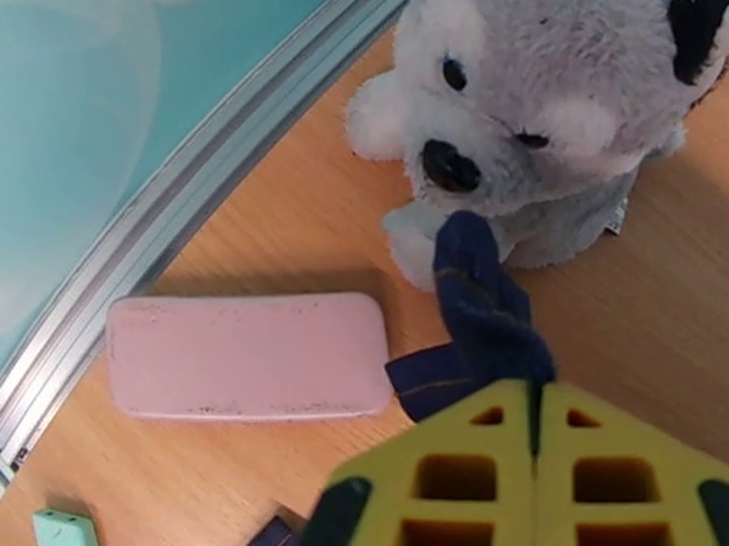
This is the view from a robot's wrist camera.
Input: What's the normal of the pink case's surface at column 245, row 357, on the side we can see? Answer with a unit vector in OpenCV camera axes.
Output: [0.03, -0.17, -0.99]
